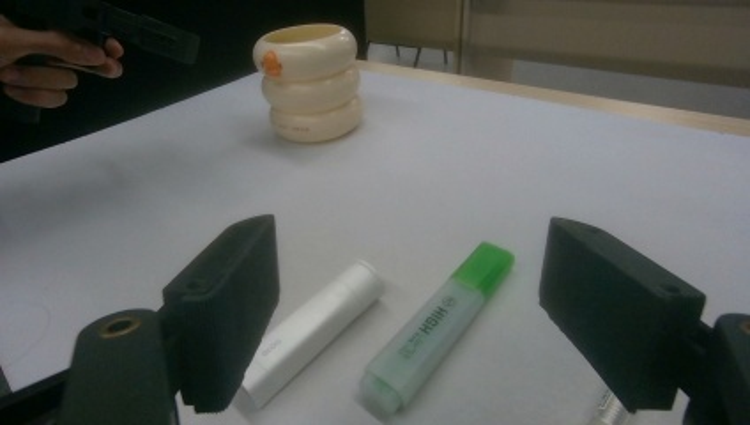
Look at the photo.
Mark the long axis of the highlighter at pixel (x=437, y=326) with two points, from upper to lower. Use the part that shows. (x=501, y=247) and (x=368, y=410)
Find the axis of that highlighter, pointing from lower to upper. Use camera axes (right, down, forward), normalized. (0.64, -0.49, 0.60)
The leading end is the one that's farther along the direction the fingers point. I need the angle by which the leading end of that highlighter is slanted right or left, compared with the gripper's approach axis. 42 degrees right
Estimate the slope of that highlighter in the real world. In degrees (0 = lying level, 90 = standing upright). 1 degree
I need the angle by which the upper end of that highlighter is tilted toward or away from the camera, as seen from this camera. 34 degrees away from the camera
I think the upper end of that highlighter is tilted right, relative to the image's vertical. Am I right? Yes
